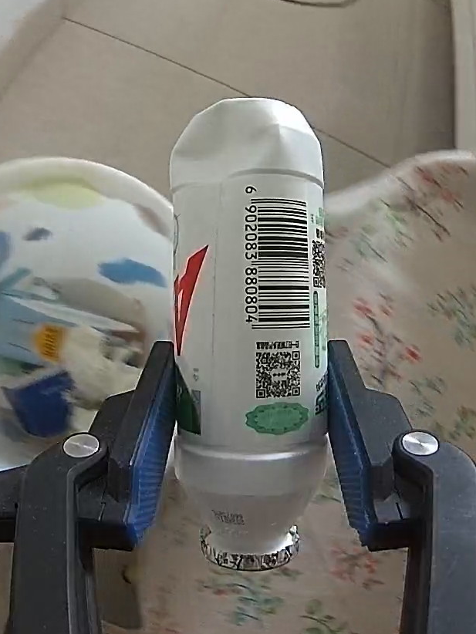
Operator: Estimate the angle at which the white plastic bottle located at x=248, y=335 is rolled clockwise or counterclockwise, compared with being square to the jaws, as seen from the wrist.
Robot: 0°
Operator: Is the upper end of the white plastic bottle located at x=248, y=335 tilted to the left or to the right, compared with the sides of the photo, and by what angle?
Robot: Right by 1°
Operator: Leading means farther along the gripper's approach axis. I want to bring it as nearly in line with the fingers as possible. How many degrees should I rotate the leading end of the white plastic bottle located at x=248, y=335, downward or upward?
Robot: Turn it down by 62°
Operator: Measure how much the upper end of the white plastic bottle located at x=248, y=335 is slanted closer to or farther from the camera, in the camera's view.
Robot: 0°
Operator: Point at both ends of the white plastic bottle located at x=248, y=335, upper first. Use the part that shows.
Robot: x=251, y=98 and x=246, y=569
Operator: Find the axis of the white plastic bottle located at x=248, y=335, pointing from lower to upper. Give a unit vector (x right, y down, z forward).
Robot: [0.01, -1.00, 0.04]
